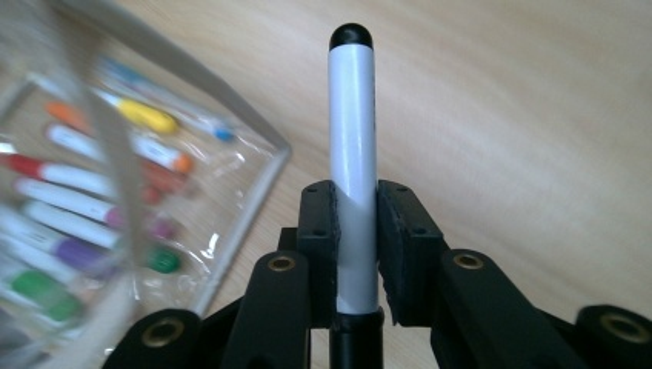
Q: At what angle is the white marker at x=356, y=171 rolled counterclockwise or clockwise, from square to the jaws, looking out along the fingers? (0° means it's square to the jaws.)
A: 1° CCW
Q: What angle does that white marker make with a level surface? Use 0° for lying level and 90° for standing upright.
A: 8°
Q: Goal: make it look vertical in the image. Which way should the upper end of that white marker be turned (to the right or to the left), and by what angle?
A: turn it 1° right
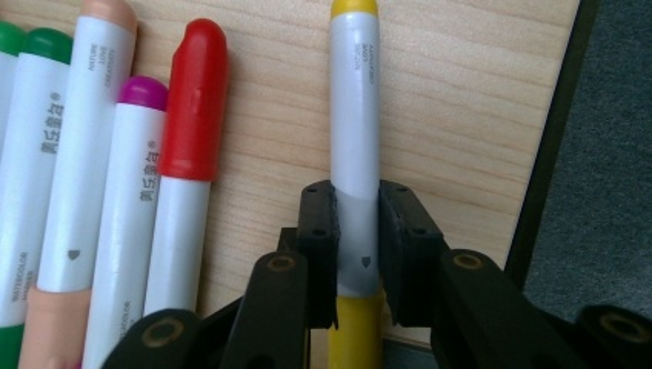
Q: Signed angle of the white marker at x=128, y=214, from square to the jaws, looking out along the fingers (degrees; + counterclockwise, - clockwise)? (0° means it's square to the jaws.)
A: -8
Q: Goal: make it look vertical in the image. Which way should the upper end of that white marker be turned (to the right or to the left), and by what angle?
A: turn it 7° left
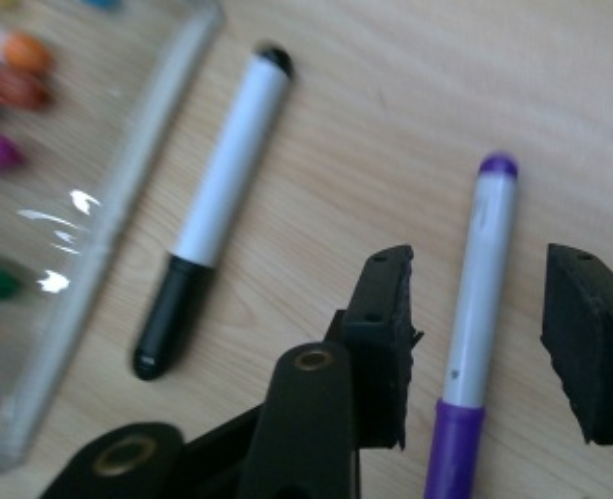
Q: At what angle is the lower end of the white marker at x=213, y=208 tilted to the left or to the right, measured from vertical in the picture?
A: 22° left
